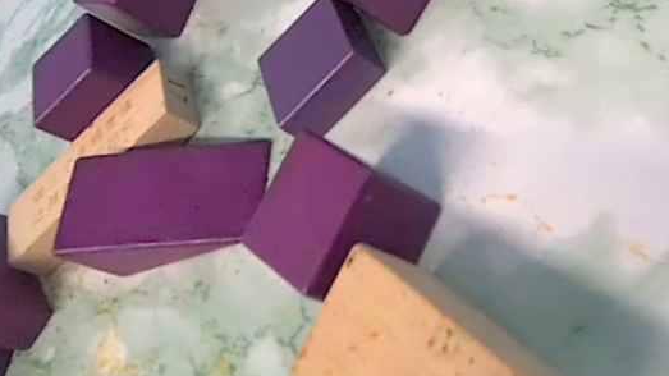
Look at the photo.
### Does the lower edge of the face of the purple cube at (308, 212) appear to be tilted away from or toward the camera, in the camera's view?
toward the camera

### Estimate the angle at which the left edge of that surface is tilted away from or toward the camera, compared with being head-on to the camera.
43 degrees away from the camera

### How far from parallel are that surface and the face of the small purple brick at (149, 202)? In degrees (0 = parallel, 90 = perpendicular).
21 degrees

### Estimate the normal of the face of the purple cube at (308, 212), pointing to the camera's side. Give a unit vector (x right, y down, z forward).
[-0.64, -0.29, -0.72]

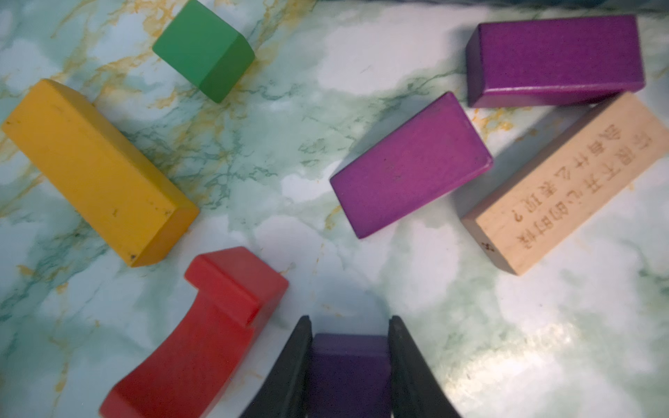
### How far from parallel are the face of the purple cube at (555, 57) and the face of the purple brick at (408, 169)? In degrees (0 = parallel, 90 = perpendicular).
19 degrees

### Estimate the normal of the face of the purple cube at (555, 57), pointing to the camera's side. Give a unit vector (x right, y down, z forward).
[-0.14, -0.04, -0.99]

